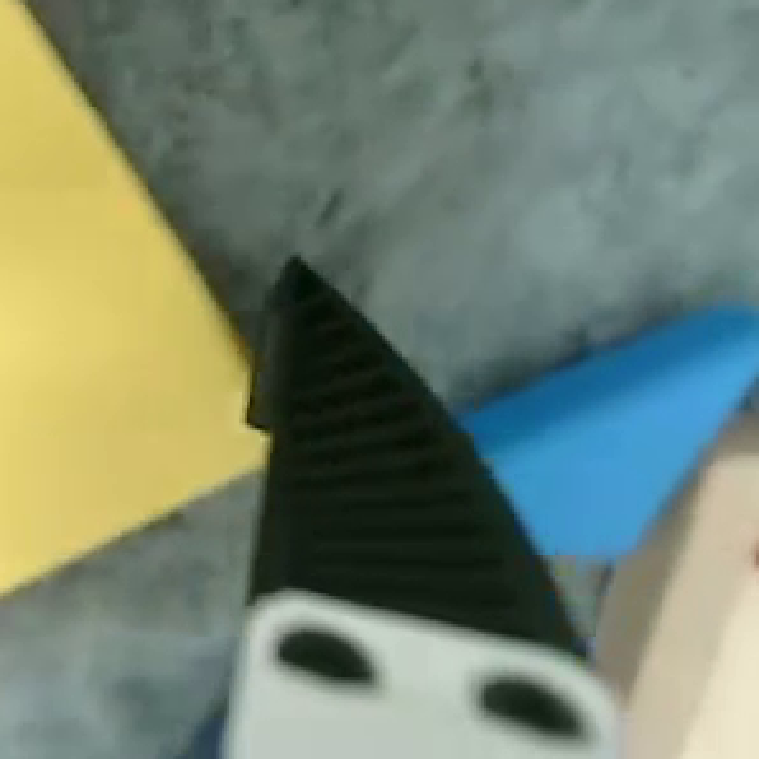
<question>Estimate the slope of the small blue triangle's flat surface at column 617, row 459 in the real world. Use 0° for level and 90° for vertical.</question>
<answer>3°</answer>
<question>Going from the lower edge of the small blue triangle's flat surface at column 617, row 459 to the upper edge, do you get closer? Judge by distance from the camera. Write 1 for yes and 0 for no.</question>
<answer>1</answer>
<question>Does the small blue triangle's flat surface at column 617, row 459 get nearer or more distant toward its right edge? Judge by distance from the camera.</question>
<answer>more distant</answer>
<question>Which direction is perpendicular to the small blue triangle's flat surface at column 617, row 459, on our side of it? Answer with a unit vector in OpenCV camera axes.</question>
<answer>(0.38, 0.59, -0.71)</answer>
